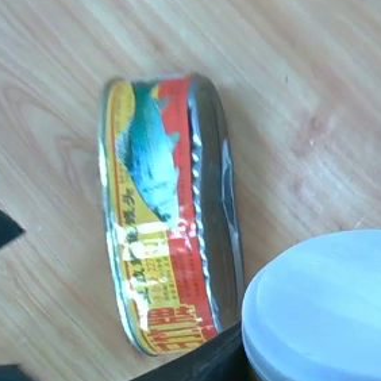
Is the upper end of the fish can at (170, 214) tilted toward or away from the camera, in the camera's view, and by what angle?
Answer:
5 degrees away from the camera
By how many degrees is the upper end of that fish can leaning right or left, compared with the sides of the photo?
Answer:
6 degrees left
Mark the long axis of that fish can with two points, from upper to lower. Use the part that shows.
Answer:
(155, 73) and (185, 349)
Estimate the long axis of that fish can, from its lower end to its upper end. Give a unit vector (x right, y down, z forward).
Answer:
(-0.08, -0.99, 0.12)
